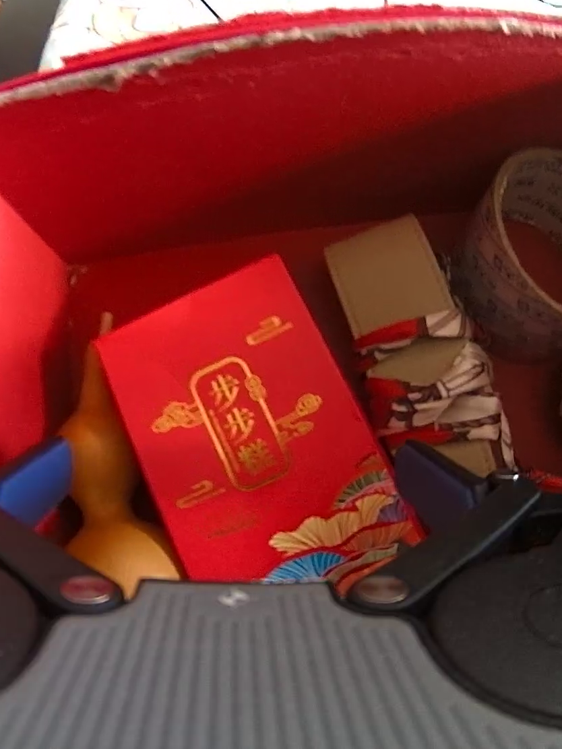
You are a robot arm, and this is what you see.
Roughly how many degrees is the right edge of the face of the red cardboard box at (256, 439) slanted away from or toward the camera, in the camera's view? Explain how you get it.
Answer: Normal (right, down, forward): [-0.01, -0.19, -0.98]
Result: 3° toward
